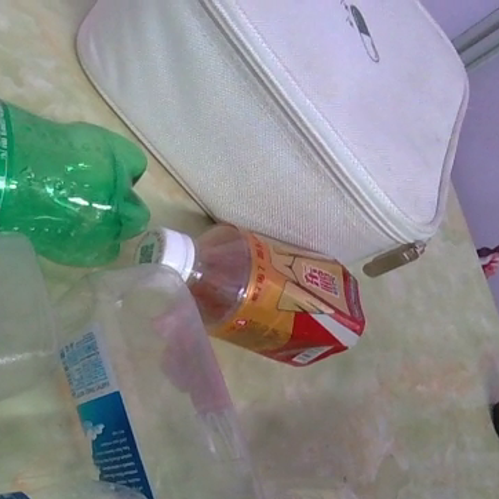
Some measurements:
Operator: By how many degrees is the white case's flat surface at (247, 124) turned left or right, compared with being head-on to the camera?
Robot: Left by 19 degrees.
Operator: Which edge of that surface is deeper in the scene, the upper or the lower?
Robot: Lower.
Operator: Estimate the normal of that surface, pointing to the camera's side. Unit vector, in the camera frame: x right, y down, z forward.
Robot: x=-0.30, y=0.56, z=-0.77
